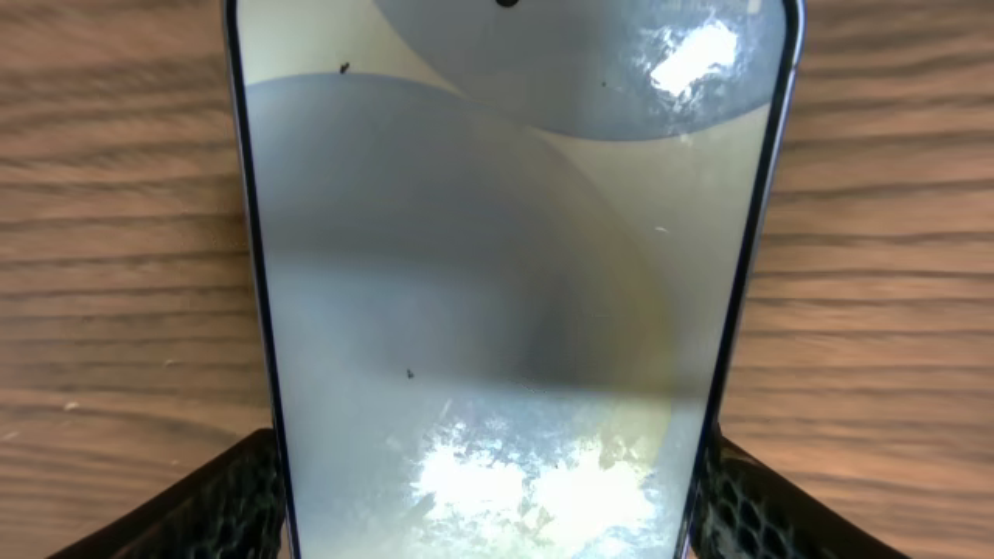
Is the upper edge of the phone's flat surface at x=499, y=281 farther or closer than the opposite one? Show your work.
Normal (right, down, forward): (-0.03, 0.32, -0.95)
Result: closer
